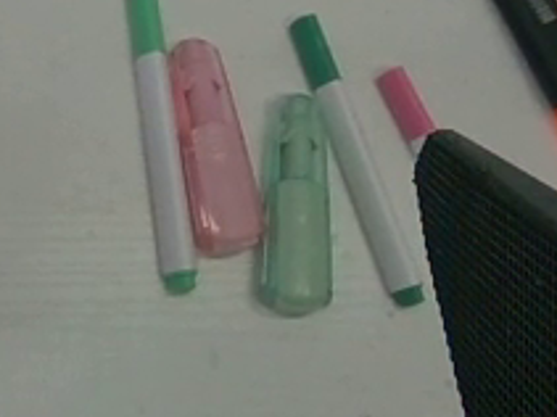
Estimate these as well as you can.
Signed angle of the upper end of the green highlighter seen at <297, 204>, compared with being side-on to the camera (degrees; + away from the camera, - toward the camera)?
18

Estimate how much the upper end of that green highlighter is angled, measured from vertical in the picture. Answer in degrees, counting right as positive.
0

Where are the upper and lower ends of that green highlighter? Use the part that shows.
<297, 96> and <297, 315>

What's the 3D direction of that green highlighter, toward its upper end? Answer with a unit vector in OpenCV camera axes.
[0.02, -0.95, 0.30]

